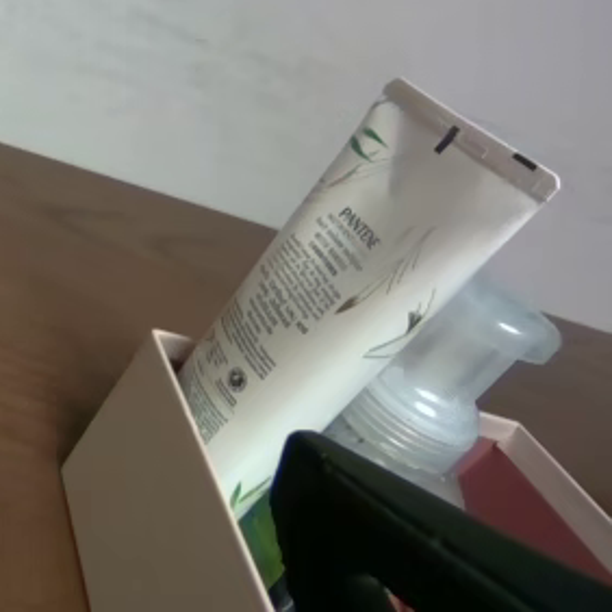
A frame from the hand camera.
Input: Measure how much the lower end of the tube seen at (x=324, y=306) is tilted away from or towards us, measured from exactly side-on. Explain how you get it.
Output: Ends: lower (x=187, y=473); upper (x=479, y=115)
Axis, upper to lower (right, down, forward): x=-0.58, y=0.79, z=0.21
Result: 12° away
